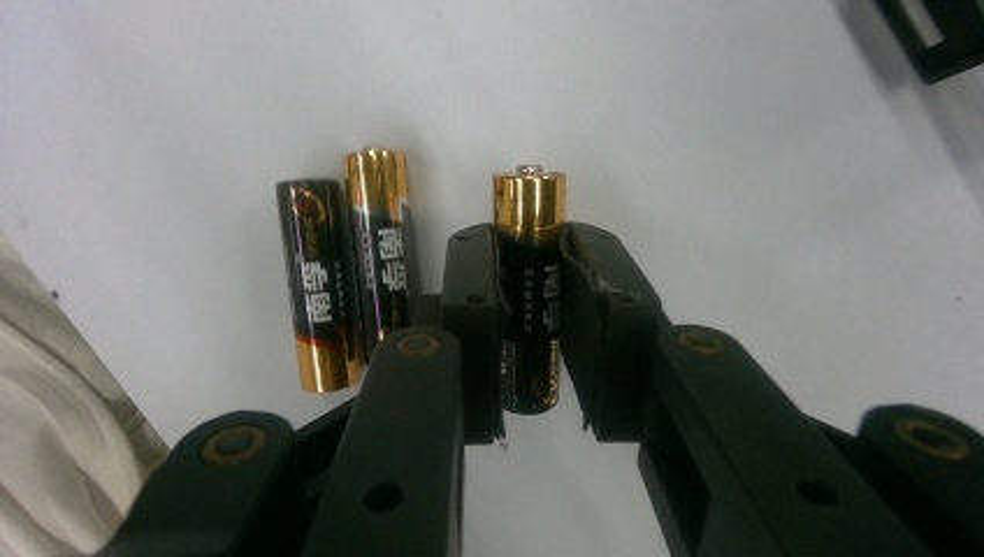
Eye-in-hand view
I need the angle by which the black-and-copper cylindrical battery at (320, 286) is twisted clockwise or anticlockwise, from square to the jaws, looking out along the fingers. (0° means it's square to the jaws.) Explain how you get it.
Ends: upper (308, 180); lower (333, 390)
Axis, lower to upper (right, down, forward): x=-0.07, y=-0.99, z=-0.15
Fingers: x=-0.01, y=-0.31, z=0.95
Result: Anticlockwise by 4°
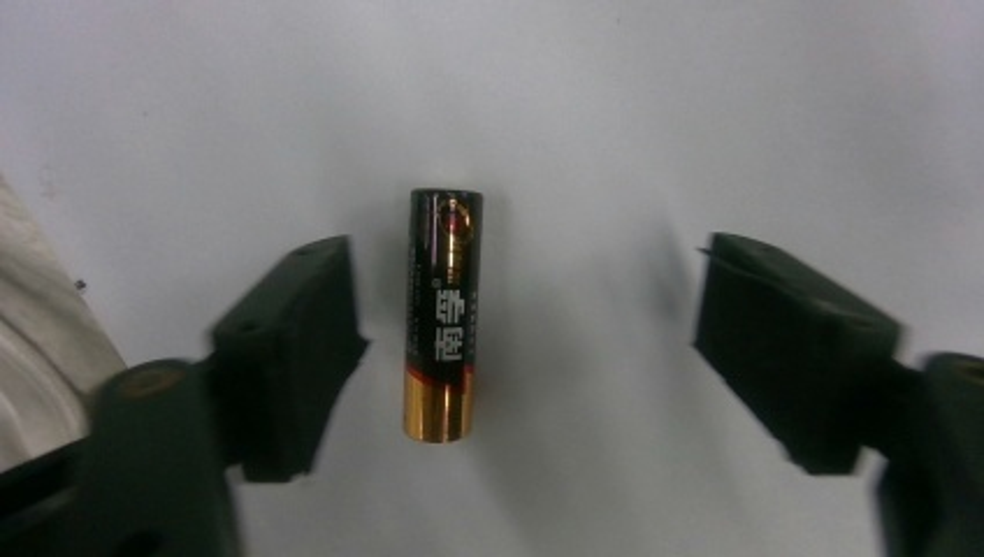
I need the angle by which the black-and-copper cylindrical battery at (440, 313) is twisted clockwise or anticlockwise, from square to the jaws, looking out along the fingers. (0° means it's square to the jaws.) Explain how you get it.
Ends: upper (447, 189); lower (432, 441)
Axis, lower to upper (right, down, forward): x=0.08, y=-0.98, z=-0.17
Fingers: x=-0.01, y=-0.31, z=0.95
Result: Clockwise by 4°
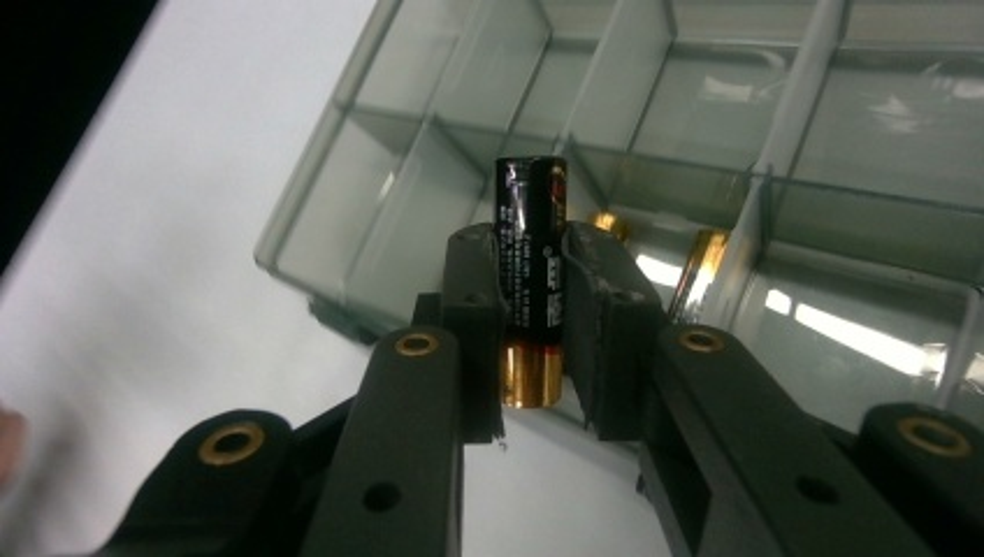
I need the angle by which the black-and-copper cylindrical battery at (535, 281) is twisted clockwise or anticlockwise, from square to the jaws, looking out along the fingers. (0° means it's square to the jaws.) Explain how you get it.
Ends: lower (539, 407); upper (530, 157)
Axis, upper to lower (right, down, forward): x=0.06, y=0.95, z=0.31
Fingers: x=-0.01, y=-0.31, z=0.95
Result: Anticlockwise by 4°
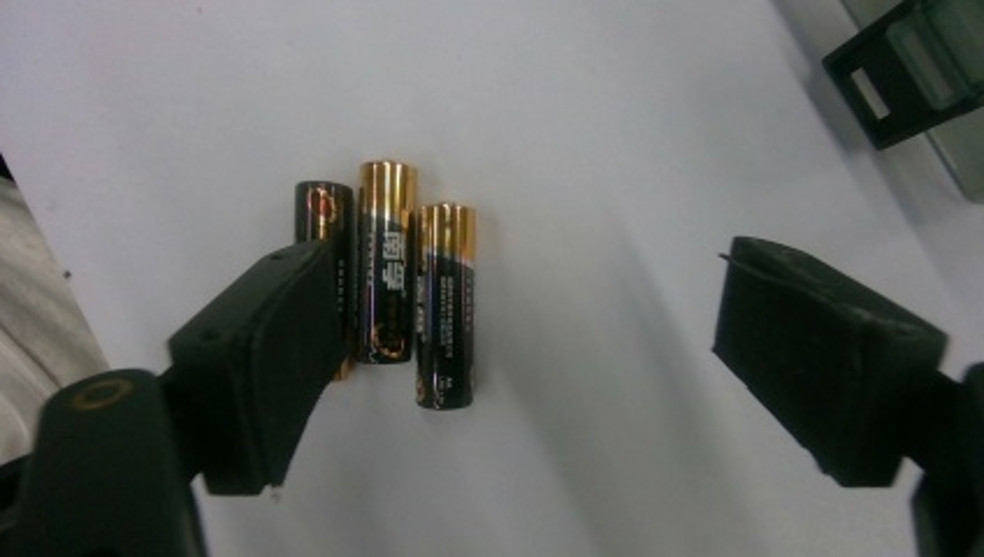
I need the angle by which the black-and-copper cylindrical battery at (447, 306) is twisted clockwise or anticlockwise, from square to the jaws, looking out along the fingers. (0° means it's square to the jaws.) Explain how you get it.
Ends: upper (448, 205); lower (445, 409)
Axis, lower to upper (right, down, forward): x=0.01, y=-1.00, z=0.00
Fingers: x=-0.01, y=-0.31, z=0.95
Result: 0°
